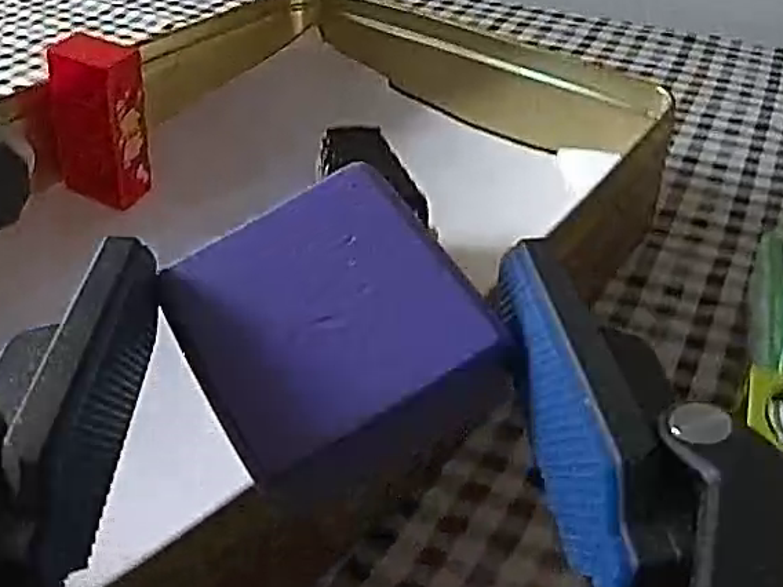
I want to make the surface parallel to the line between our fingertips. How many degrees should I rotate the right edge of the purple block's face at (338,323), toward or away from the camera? Turn it 10° away from the camera
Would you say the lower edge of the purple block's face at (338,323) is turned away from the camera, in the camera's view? No
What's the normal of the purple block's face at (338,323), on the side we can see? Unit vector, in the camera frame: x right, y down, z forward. x=-0.11, y=-0.44, z=-0.89
